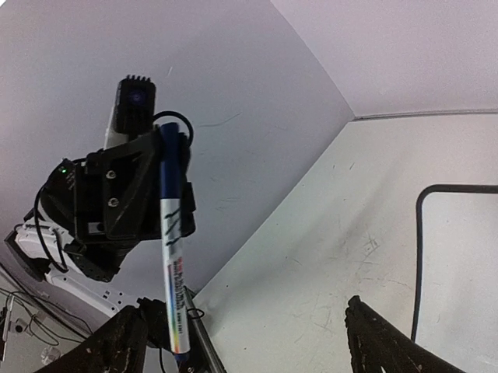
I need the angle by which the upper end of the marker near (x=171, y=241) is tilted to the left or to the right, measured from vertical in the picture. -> To the left by 2°.
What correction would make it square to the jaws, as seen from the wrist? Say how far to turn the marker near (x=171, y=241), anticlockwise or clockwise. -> Turn it clockwise by 3°.
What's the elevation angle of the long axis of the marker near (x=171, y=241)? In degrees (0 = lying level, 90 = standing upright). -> 40°.
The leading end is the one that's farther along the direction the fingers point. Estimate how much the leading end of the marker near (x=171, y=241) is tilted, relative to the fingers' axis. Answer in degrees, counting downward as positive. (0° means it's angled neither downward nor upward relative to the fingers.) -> -54
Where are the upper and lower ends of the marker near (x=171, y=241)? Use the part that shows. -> (x=171, y=123) and (x=181, y=360)
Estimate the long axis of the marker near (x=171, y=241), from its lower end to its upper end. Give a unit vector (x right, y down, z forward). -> (-0.05, -0.99, 0.16)
